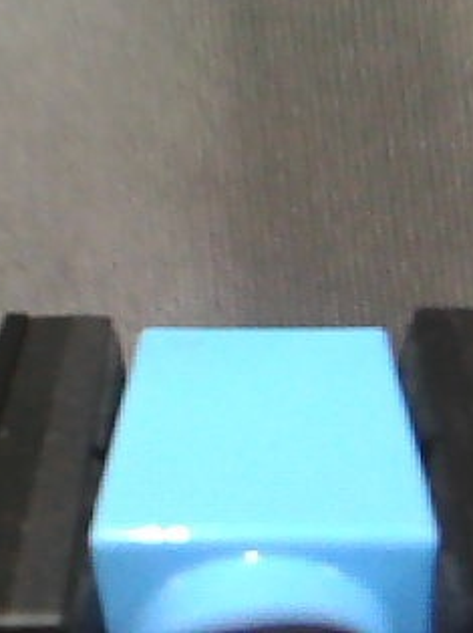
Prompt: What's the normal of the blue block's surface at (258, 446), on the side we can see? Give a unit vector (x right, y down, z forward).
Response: [0.02, -0.84, -0.54]

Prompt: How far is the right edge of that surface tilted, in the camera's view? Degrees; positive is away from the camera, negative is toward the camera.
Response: 3

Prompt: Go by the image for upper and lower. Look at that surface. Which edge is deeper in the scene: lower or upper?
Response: upper

